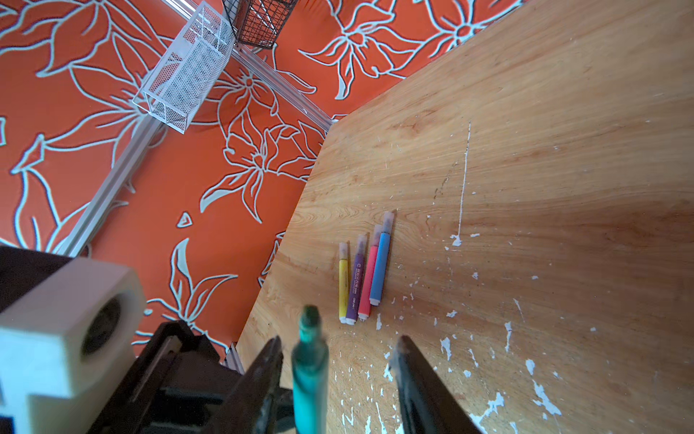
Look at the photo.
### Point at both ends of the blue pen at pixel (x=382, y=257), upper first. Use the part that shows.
(x=389, y=211) and (x=373, y=305)

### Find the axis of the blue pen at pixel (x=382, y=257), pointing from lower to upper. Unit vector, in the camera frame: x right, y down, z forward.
[0.23, -0.87, 0.43]

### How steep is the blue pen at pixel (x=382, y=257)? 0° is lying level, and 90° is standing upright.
1 deg

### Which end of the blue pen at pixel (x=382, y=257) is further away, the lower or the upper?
the upper end

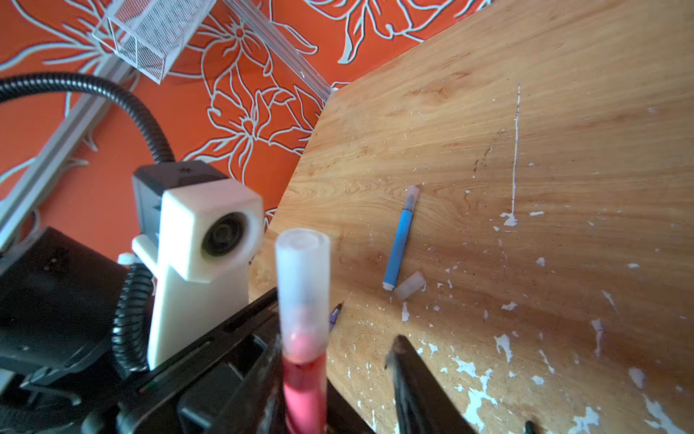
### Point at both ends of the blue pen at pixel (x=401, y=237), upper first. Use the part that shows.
(x=414, y=185) and (x=387, y=290)

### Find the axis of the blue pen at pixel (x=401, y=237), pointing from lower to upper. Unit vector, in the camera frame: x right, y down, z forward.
[0.32, -0.89, 0.31]

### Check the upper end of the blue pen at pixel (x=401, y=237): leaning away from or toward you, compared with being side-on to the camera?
away from me

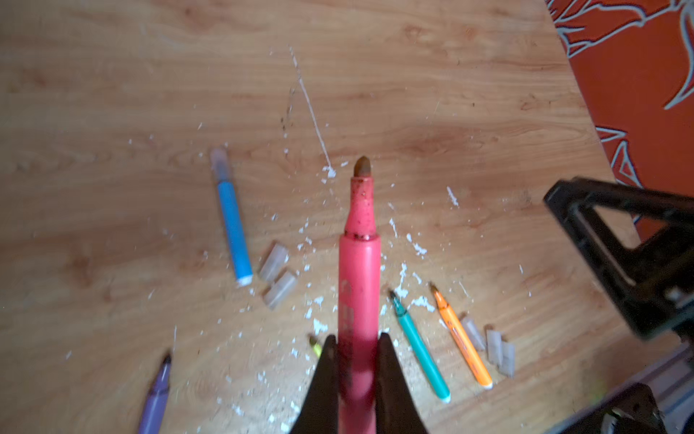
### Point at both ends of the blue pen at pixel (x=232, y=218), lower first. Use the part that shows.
(x=246, y=285) and (x=217, y=148)

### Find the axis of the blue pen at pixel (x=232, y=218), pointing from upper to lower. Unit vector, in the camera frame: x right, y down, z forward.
[0.31, 0.94, -0.16]

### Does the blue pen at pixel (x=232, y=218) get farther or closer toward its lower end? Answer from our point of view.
closer

